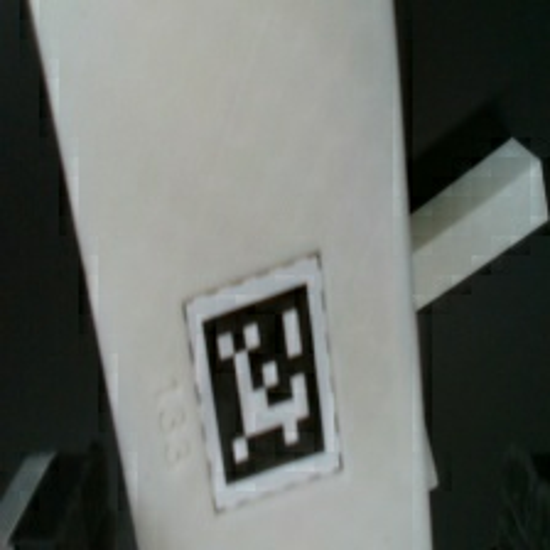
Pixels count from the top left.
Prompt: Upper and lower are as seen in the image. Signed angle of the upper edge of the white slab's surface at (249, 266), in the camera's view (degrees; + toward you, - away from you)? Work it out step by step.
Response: Normal (right, down, forward): (0.01, 0.25, -0.97)
Result: 14

